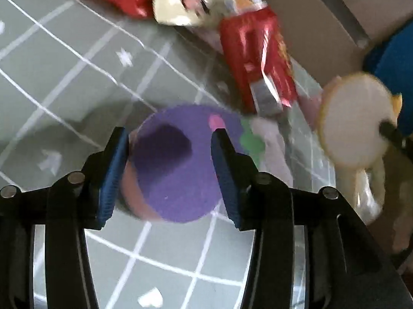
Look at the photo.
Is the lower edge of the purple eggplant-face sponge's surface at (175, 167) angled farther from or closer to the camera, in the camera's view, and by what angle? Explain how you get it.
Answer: Normal (right, down, forward): [0.61, -0.25, -0.75]
Result: 12 degrees closer
